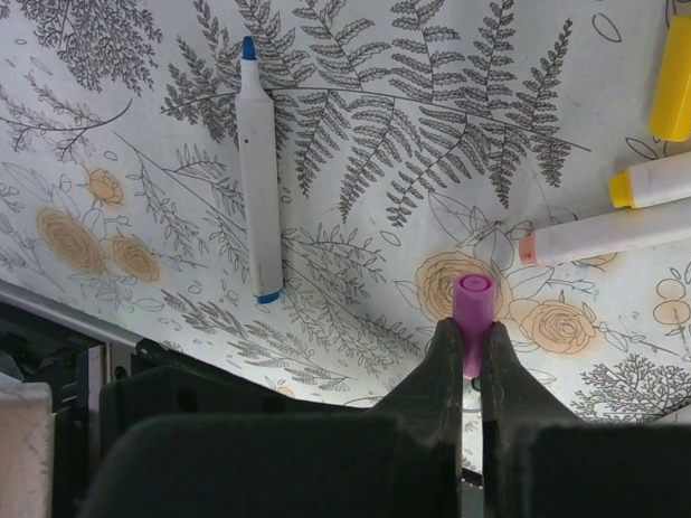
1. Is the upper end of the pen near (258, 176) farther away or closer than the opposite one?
closer
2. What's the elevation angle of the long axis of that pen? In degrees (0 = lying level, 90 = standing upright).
1°
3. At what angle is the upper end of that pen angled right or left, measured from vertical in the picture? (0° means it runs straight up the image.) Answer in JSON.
{"direction": "left", "degrees": 4}
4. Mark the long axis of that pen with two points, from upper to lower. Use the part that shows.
(248, 36) and (269, 303)
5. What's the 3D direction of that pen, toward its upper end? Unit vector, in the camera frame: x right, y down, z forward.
[0.03, -0.81, -0.59]
